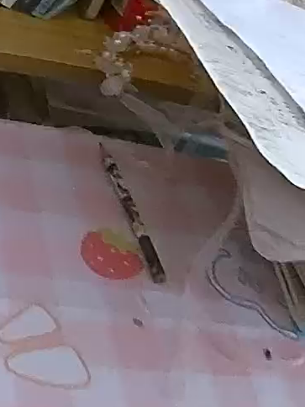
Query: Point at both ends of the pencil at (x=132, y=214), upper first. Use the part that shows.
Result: (x=99, y=146) and (x=162, y=283)
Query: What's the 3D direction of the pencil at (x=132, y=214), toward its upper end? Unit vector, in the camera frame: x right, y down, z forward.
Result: [-0.33, -0.64, 0.69]
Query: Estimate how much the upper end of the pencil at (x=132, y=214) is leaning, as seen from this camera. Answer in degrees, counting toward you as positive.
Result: -44
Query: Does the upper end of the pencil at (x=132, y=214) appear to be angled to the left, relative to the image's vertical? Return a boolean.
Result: True
